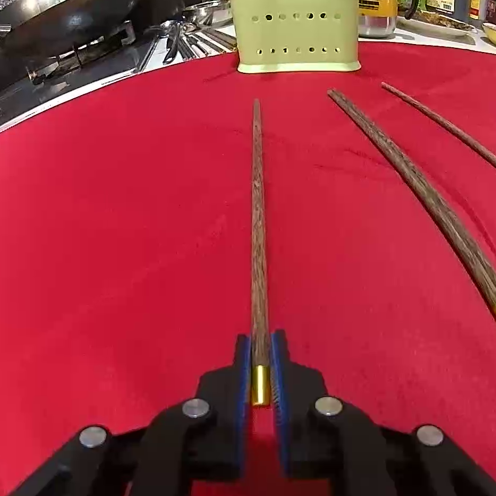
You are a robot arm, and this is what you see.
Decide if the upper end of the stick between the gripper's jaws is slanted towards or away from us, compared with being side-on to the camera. away from us
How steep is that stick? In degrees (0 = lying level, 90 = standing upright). 1°
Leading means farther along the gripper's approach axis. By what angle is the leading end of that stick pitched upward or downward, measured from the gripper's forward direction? upward by 37°
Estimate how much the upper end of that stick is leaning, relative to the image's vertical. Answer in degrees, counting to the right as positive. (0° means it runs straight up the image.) -1
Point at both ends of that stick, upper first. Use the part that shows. 256,99 and 260,405
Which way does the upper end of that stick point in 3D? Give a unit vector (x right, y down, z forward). (0.01, -0.76, 0.65)
